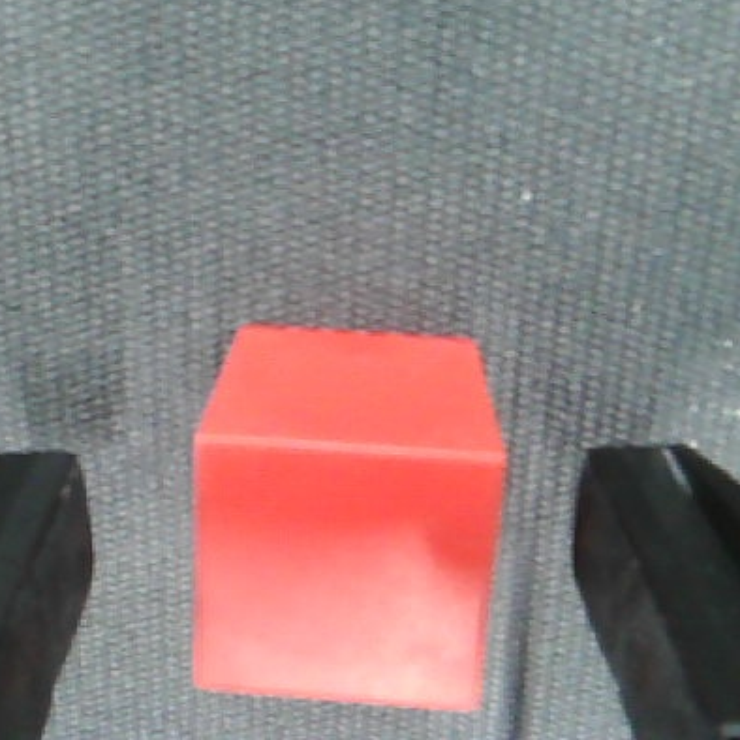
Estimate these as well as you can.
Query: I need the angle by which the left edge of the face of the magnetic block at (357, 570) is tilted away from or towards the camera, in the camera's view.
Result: Away from the camera by 4°
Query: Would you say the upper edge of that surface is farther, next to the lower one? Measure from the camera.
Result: No
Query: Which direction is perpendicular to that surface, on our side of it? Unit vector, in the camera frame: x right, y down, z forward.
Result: (-0.04, 0.35, -0.94)
